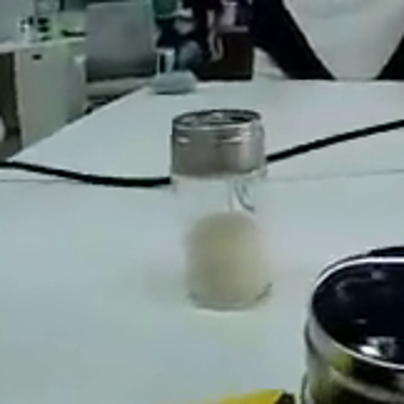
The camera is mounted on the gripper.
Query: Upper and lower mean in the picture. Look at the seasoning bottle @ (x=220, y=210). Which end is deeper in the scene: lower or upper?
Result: The lower end
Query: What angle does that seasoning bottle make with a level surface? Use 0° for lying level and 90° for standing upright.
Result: 89°
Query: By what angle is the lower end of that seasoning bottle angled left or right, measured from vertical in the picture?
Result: Right by 5°
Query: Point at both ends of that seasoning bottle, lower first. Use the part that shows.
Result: (x=231, y=309) and (x=215, y=111)
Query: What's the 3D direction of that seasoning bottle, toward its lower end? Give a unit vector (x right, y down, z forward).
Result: [0.08, 0.94, 0.33]
